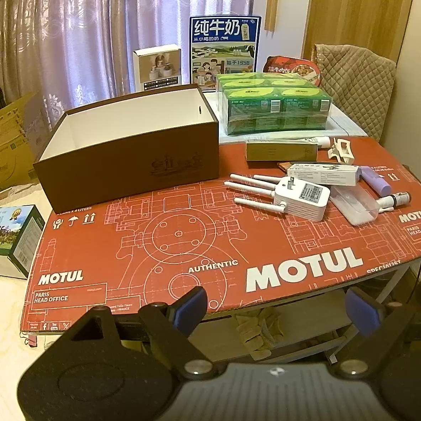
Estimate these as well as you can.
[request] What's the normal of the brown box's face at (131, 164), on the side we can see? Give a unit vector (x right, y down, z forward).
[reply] (0.22, 0.66, -0.72)
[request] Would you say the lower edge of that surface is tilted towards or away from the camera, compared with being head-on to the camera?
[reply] Away.
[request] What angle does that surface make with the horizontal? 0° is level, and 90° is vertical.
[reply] 90°.
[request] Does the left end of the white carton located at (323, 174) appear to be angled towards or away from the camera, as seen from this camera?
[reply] Away.
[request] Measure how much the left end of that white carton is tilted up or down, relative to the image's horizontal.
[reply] Up by 5°.
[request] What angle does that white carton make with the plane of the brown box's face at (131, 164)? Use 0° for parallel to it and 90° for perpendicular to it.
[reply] 45°.
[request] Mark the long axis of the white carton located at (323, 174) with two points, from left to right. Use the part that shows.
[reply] (286, 170) and (360, 177)
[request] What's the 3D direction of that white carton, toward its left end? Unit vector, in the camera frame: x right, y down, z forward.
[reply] (-0.76, -0.12, 0.64)
